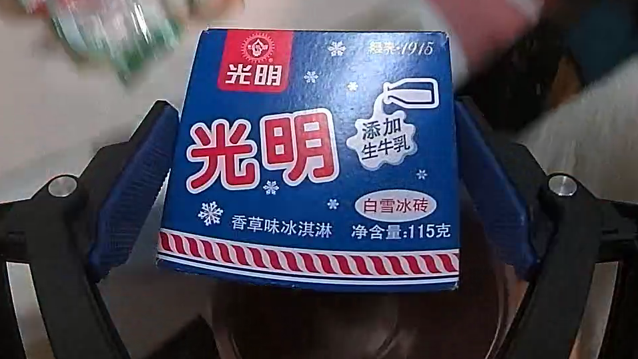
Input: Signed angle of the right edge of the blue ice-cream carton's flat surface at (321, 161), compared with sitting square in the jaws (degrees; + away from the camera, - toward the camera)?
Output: -6
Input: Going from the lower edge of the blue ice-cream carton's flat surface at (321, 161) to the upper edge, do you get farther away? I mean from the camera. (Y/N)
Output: Y
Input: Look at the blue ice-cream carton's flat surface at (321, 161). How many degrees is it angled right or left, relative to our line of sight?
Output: Left by 4 deg.
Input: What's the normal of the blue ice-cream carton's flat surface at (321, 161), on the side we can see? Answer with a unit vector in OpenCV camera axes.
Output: [-0.07, -0.23, -0.97]
